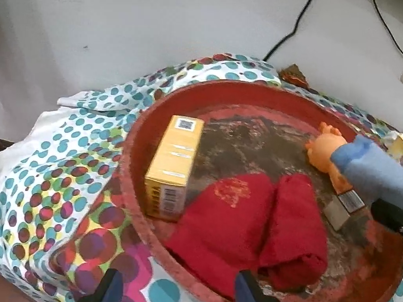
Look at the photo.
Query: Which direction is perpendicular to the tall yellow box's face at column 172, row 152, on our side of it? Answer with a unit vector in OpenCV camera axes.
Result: x=0.14, y=-0.74, z=-0.66
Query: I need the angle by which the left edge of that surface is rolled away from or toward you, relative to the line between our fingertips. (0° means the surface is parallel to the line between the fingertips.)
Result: 3 deg toward me.
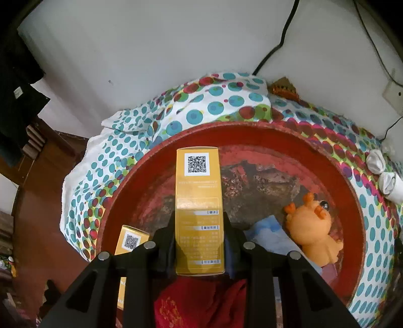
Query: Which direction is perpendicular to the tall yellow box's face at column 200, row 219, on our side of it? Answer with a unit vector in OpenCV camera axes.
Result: x=0.04, y=-0.40, z=-0.91
